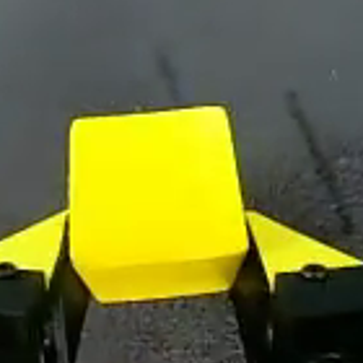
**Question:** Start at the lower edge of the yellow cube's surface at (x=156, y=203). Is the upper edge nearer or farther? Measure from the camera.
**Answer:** farther

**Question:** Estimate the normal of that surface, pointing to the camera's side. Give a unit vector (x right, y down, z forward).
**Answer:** (0.02, -0.35, -0.94)

